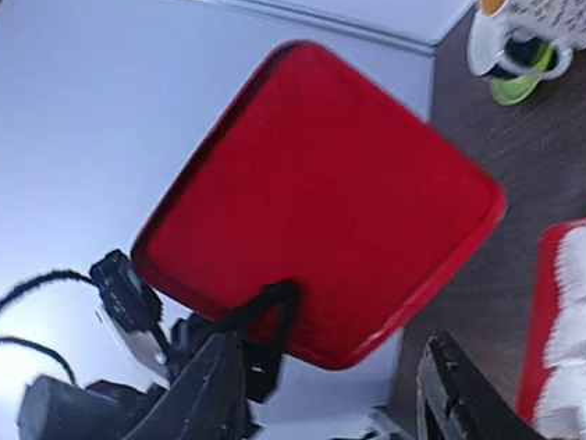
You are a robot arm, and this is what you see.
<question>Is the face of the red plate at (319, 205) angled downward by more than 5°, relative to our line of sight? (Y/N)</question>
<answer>Y</answer>
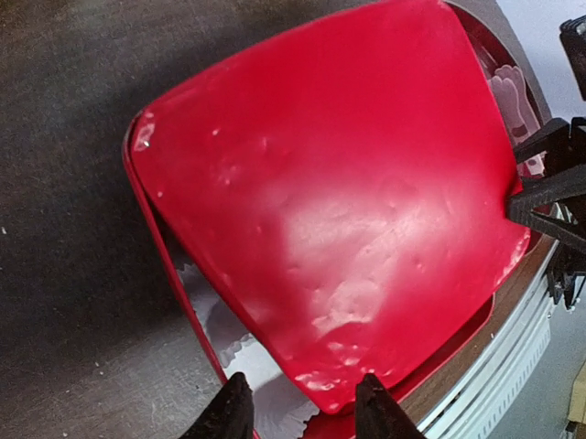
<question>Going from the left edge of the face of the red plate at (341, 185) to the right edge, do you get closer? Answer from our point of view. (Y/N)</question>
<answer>N</answer>
